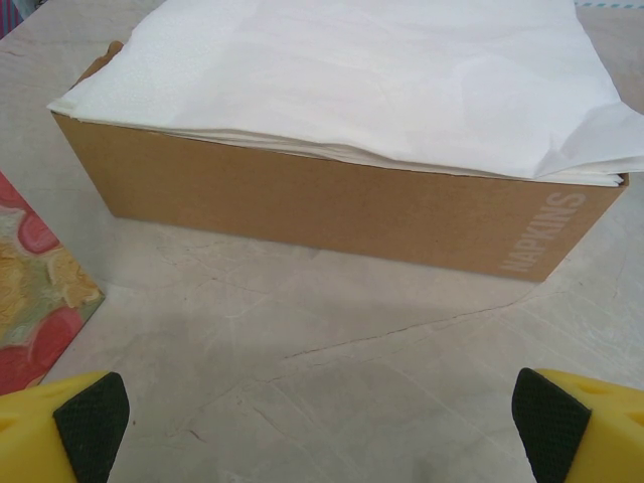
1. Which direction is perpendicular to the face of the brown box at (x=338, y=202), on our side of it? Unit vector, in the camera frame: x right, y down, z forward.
x=-0.17, y=0.80, z=-0.58
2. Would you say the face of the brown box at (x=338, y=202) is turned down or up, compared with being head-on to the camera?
Down
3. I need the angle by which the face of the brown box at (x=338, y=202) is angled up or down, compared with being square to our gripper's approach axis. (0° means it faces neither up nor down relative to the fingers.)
28° down
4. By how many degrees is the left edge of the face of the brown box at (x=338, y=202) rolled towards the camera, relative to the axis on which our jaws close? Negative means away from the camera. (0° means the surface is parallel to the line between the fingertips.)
-10
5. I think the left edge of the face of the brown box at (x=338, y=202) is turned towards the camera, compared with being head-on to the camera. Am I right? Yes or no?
No
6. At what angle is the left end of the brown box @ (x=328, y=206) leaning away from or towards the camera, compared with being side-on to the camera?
5° away
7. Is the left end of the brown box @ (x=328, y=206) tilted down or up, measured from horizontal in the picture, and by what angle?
9° up
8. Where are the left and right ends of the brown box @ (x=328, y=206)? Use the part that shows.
(x=50, y=163) and (x=612, y=252)
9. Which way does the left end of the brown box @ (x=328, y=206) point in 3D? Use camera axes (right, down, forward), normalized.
x=-0.98, y=-0.16, z=0.06
